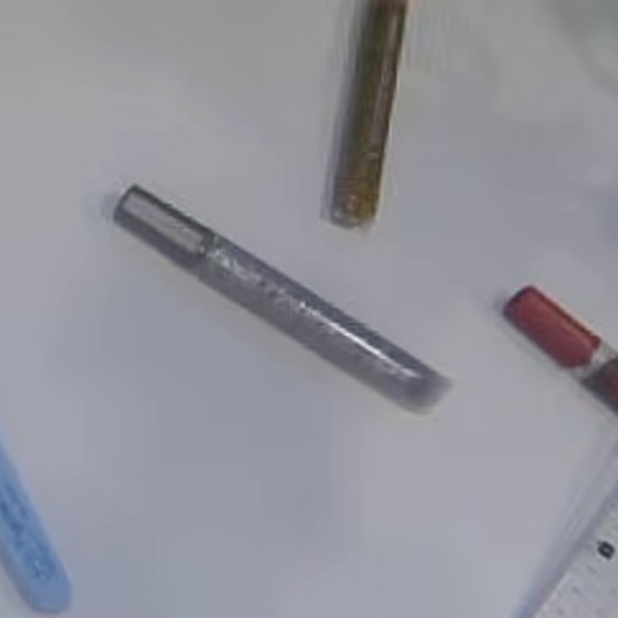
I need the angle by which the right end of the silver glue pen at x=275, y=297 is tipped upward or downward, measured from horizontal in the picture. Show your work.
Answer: Ends: right x=438, y=400; left x=120, y=199
Result: down by 32 degrees
